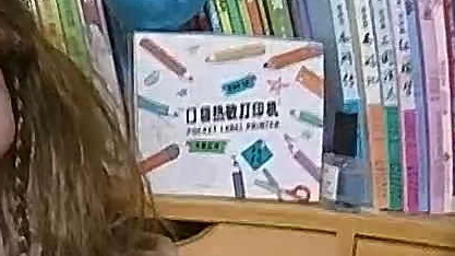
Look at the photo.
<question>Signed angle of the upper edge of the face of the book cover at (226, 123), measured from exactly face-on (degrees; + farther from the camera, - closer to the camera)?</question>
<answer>-6</answer>
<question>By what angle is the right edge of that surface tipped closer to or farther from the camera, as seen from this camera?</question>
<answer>Farther from the camera by 11°.</answer>
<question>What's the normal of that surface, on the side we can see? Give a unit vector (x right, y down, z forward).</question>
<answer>(0.19, 0.11, -0.98)</answer>
